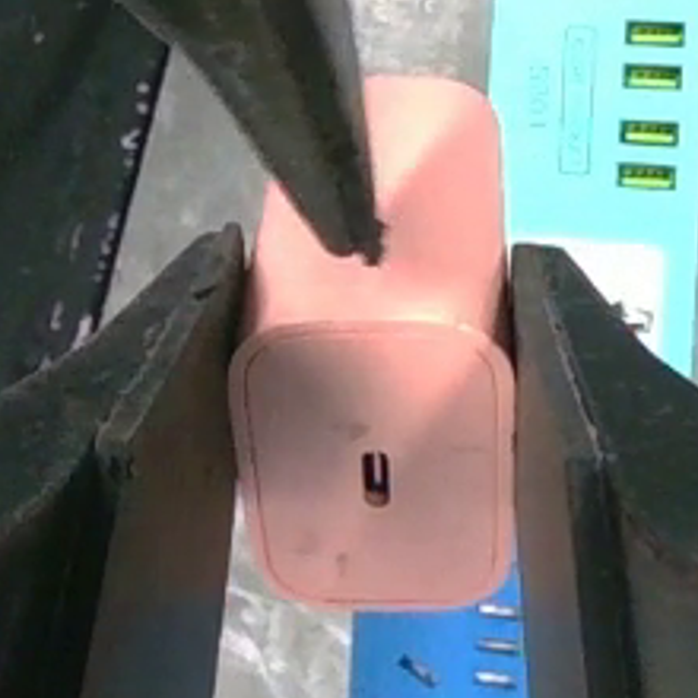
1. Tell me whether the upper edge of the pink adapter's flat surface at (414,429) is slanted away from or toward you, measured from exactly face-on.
Toward.
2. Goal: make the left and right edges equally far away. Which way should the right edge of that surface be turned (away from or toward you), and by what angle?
Turn it 2 degrees away from me.
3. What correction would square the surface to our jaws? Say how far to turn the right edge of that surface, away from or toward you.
0 degrees.
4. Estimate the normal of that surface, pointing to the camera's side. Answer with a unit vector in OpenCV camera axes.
x=-0.06, y=0.68, z=-0.73
